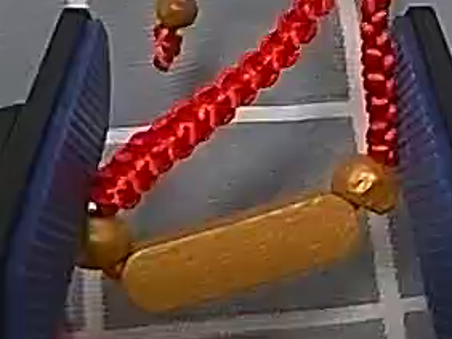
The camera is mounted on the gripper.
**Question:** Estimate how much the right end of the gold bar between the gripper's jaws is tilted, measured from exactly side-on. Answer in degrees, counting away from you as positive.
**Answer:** 4

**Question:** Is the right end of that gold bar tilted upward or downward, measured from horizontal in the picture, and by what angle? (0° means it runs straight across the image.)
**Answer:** upward by 17 degrees

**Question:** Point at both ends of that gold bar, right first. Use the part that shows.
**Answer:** (360,214) and (122,288)

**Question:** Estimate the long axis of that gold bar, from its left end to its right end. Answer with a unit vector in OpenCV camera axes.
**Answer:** (0.95, -0.30, 0.08)

